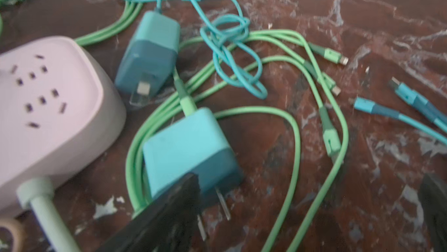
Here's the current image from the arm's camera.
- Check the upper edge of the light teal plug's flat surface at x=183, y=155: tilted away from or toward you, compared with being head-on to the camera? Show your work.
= Normal (right, down, forward): (-0.27, -0.44, -0.85)
Result: away from me
